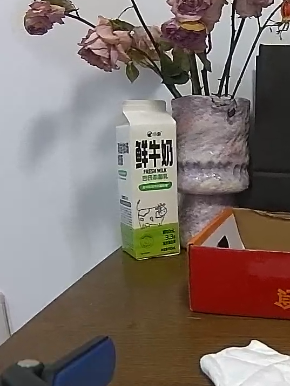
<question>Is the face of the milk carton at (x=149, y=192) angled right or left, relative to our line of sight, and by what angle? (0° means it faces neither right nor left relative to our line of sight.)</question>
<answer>20 deg right</answer>
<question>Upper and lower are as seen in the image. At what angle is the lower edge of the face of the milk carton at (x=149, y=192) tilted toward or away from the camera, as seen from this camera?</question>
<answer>6 deg away</answer>
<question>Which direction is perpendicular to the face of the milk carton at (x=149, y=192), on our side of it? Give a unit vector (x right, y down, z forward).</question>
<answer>x=0.33, y=0.10, z=-0.94</answer>
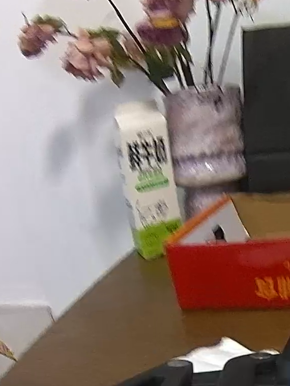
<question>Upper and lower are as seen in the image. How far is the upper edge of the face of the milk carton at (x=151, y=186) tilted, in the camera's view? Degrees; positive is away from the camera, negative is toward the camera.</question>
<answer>-3</answer>
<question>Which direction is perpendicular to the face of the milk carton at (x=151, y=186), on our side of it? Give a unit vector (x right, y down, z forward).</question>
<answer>x=0.20, y=0.07, z=-0.98</answer>
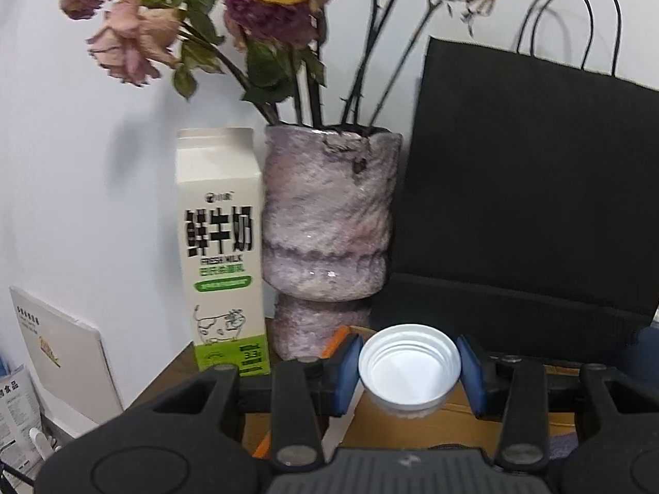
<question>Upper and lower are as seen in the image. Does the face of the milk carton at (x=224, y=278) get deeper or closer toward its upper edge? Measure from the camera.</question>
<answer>closer</answer>
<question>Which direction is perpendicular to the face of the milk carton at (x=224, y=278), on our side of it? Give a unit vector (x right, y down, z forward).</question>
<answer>x=0.35, y=0.33, z=-0.88</answer>
